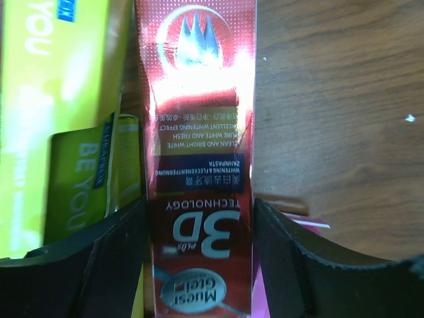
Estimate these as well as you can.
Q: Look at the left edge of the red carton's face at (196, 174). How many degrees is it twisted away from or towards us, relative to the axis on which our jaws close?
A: 2° towards
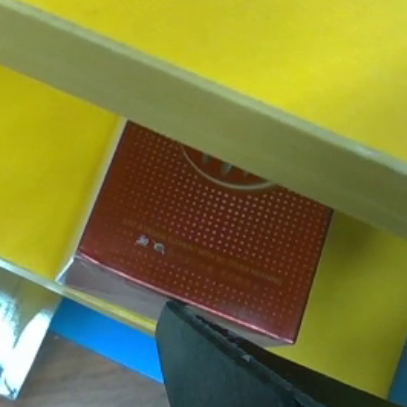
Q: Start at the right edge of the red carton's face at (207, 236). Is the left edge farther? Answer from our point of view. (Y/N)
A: N
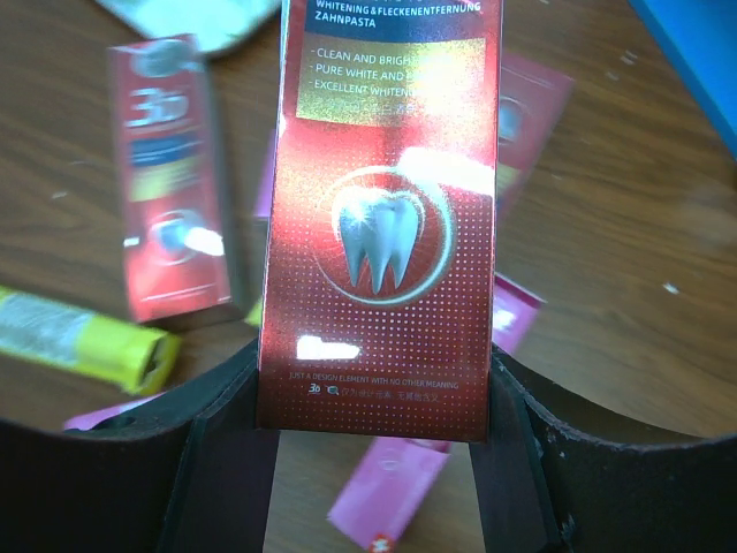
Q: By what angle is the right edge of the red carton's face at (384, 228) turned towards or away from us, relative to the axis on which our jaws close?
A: 0°
